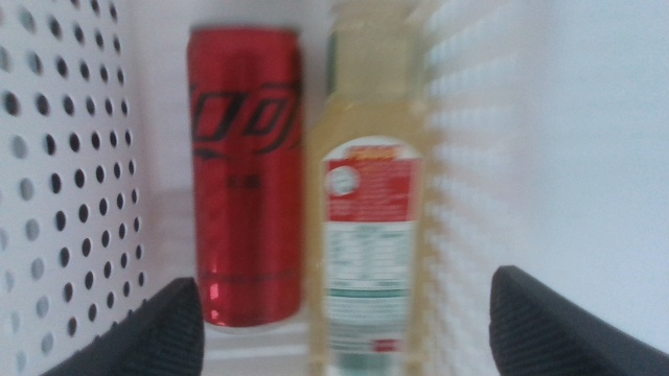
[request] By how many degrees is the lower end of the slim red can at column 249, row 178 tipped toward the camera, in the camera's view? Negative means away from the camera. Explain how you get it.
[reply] Ends: lower column 252, row 326; upper column 245, row 27
Axis, upper to lower (right, down, forward): x=0.00, y=0.99, z=0.14
Result: -7
